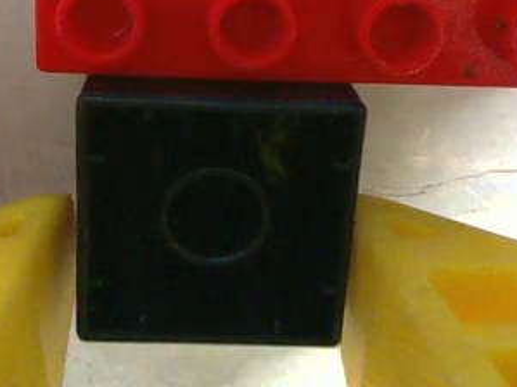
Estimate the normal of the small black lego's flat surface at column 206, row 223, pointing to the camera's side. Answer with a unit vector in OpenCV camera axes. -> (0.08, 0.50, -0.86)
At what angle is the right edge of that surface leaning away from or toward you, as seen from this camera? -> away from me by 1 deg
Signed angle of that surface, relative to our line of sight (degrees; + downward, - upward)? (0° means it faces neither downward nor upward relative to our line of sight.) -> 32
